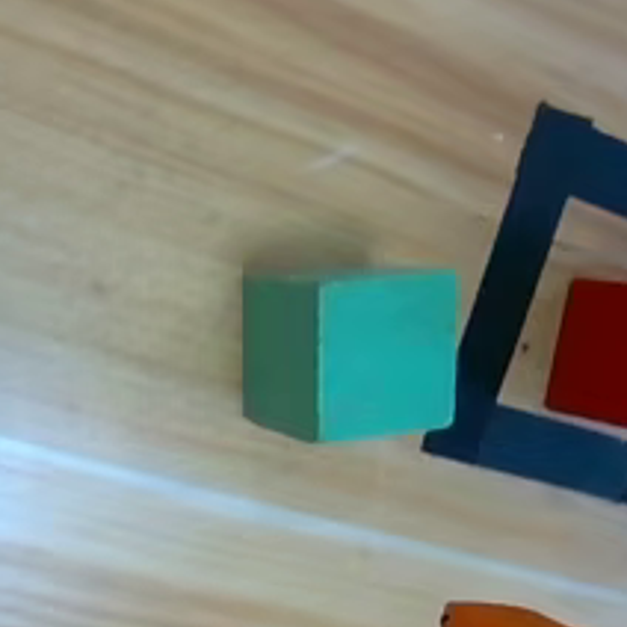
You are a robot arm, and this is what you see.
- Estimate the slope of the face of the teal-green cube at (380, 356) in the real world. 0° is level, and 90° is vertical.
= 0°
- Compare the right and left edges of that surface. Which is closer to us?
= the left edge
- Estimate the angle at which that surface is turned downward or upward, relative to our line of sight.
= 8° downward
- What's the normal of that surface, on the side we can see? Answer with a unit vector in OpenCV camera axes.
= [0.50, 0.08, -0.86]
